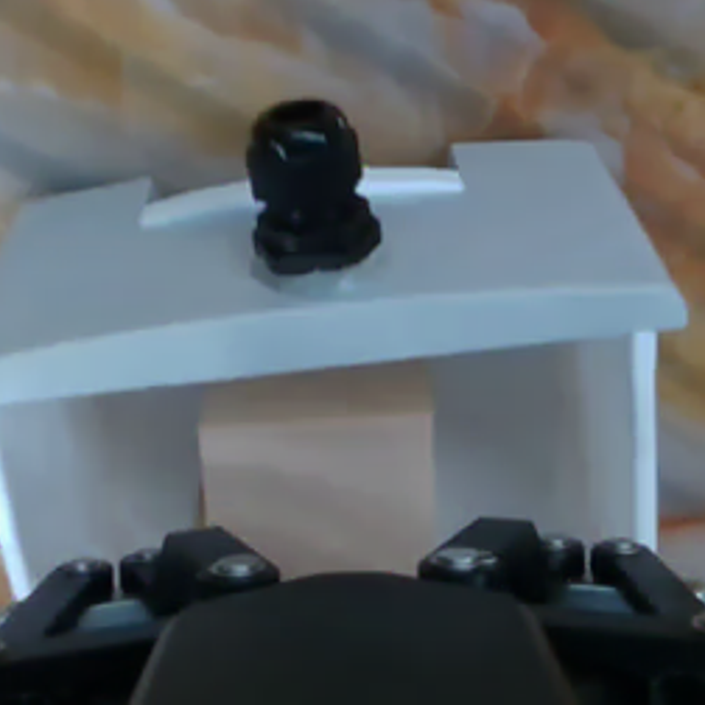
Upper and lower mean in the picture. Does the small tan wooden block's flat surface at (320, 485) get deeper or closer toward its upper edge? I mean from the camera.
closer
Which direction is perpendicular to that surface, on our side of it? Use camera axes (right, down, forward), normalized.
(0.04, 0.55, -0.83)
